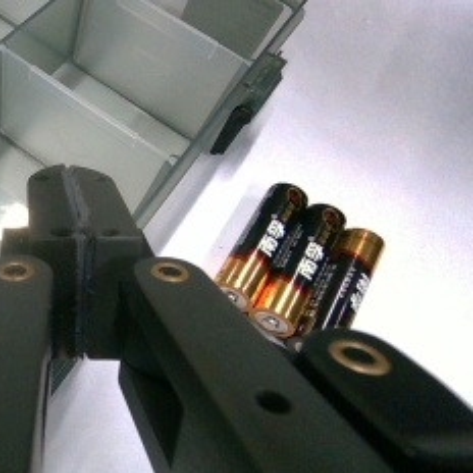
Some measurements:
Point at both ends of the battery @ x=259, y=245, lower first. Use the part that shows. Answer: x=228, y=303 and x=291, y=184
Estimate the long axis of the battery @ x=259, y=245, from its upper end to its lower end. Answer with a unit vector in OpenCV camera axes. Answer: (-0.38, 0.74, -0.55)
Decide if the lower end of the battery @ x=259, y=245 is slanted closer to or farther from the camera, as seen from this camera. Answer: Closer
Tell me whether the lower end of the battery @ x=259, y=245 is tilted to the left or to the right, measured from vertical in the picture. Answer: Left
